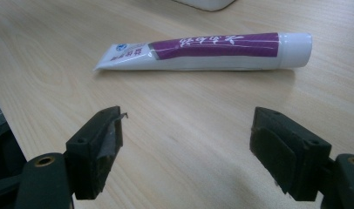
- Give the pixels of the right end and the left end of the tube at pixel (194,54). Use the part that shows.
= (311,51) and (93,58)
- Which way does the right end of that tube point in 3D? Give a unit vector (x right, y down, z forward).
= (0.96, 0.05, -0.27)
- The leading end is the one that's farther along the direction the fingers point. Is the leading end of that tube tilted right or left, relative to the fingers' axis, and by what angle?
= Left by 71°.
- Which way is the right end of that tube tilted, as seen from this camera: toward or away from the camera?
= Toward.
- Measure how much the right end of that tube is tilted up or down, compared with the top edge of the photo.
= Up by 2°.
